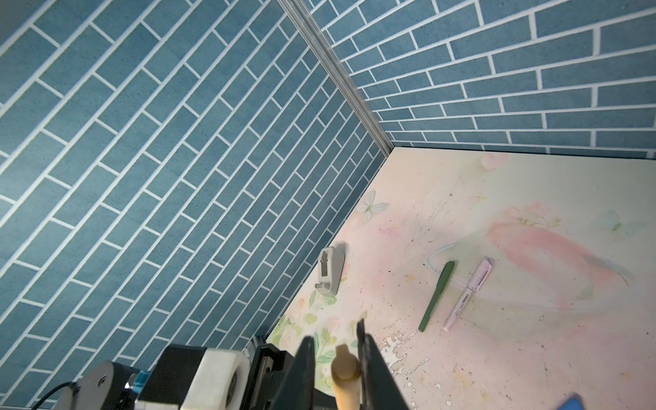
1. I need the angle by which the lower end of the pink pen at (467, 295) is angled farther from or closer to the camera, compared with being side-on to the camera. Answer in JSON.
{"direction": "closer", "degrees": 8}
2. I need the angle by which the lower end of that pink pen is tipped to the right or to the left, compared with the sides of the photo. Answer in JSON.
{"direction": "left", "degrees": 33}
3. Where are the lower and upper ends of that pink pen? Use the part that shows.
(444, 330) and (489, 260)
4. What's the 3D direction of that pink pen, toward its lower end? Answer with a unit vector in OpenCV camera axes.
x=-0.61, y=0.79, z=-0.09
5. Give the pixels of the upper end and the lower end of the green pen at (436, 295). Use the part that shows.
(451, 260) and (420, 331)
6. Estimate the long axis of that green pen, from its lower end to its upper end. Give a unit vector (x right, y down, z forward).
x=0.52, y=-0.83, z=0.22
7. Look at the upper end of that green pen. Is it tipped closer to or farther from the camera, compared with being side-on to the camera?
Farther.
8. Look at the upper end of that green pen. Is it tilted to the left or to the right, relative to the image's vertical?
Right.
